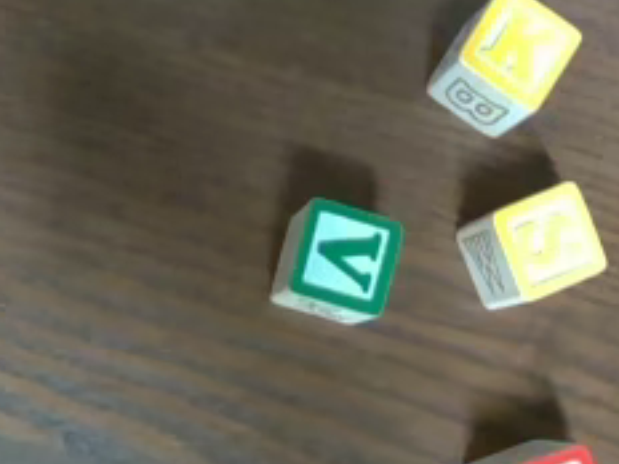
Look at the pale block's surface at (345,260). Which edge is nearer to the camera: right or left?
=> Left.
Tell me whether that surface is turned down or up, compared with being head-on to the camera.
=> Up.
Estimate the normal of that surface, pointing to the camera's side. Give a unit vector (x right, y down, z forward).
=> x=0.19, y=-0.19, z=-0.96
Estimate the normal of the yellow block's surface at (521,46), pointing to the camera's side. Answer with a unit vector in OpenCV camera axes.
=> x=0.19, y=-0.15, z=-0.97
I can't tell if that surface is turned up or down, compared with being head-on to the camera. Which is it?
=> Up.
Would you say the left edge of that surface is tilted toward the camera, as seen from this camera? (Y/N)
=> Y
